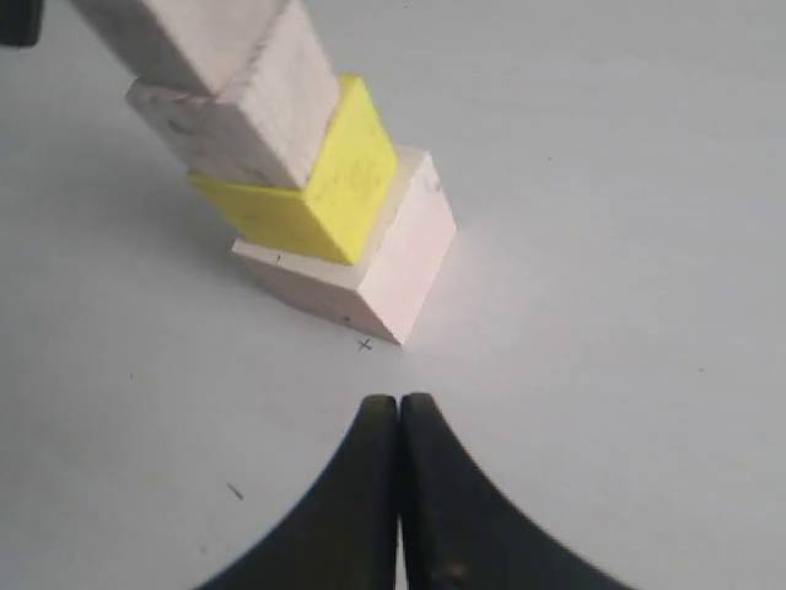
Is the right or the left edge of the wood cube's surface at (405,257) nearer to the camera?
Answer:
Left.
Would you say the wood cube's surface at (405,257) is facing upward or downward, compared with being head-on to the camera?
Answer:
Down.
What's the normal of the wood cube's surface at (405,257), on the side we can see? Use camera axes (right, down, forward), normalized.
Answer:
x=0.86, y=0.31, z=-0.41
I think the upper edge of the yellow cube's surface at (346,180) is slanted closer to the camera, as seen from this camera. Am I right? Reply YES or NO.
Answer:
YES
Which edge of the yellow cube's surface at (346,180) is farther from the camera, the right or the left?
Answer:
Right.
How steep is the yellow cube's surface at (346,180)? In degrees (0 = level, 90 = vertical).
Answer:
89°.
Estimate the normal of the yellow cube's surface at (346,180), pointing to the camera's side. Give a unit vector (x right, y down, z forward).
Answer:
x=0.86, y=0.29, z=-0.42
